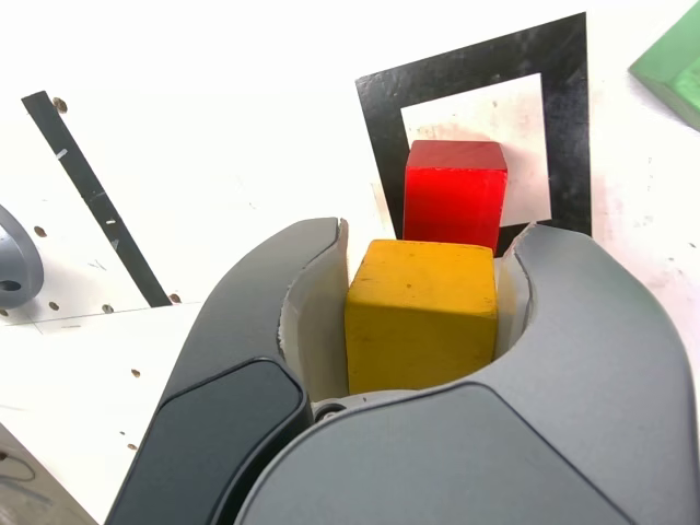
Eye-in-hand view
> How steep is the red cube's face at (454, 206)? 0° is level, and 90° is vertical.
3 degrees
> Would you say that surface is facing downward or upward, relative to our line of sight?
down
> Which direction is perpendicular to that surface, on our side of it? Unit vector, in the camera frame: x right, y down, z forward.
(-0.25, 0.49, -0.83)
